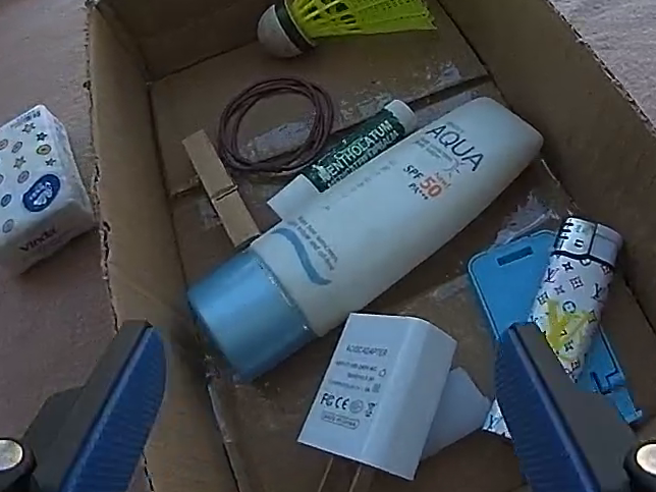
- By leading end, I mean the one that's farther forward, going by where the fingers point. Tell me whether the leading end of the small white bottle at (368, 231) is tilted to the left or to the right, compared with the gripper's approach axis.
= right
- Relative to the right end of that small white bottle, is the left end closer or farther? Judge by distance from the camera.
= closer
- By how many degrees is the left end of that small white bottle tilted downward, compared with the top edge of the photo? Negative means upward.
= 37
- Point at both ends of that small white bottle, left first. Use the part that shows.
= (211, 346) and (523, 111)
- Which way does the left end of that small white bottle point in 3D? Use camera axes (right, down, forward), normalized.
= [-0.79, 0.59, -0.18]
